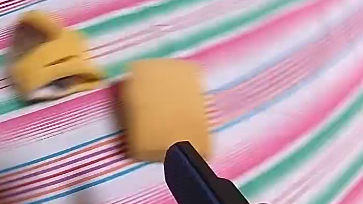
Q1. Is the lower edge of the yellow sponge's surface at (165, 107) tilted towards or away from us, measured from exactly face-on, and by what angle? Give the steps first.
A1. Normal (right, down, forward): [0.22, -0.34, -0.91]
Result: 19° towards

